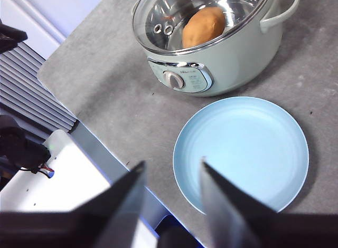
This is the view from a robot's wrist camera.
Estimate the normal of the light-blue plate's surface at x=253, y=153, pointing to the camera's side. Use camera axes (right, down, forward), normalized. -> (-0.42, -0.43, -0.80)
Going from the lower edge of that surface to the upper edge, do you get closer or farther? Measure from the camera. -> Farther.
